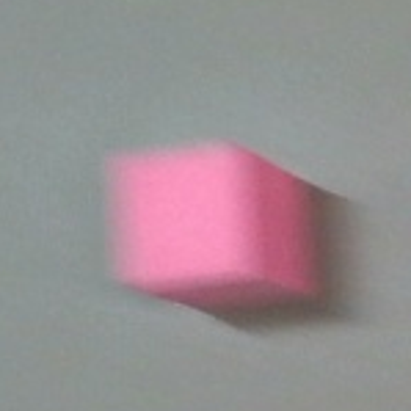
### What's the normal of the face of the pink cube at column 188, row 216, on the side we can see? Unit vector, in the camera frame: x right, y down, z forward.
[-0.50, -0.21, -0.84]

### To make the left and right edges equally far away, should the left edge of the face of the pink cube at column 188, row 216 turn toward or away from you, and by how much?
Turn it 32 degrees toward me

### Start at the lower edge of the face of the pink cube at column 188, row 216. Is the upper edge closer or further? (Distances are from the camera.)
Further

